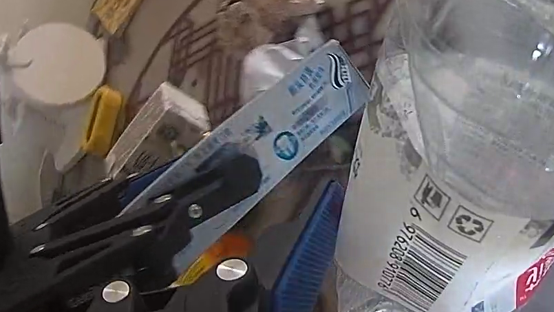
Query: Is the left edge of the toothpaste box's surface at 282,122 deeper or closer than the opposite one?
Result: Closer
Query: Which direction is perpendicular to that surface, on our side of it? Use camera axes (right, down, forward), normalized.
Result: x=0.40, y=-0.03, z=-0.92
